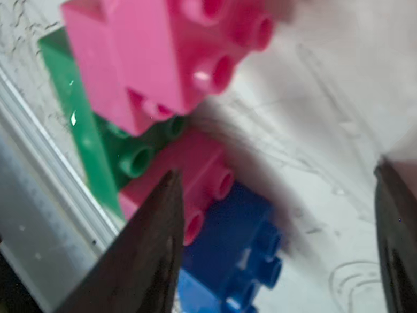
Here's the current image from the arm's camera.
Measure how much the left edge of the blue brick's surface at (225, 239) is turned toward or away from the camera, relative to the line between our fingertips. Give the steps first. Normal (right, down, forward): [-0.10, -0.63, -0.77]
Line between the fingertips: [0.98, 0.05, -0.18]
Result: 1° toward
